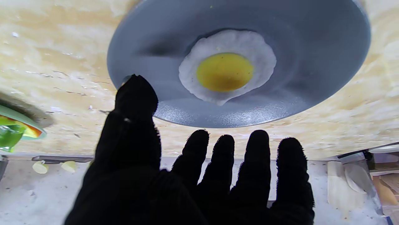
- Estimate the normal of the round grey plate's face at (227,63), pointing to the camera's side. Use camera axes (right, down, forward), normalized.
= [0.00, 0.88, -0.47]
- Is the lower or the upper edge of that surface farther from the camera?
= Lower
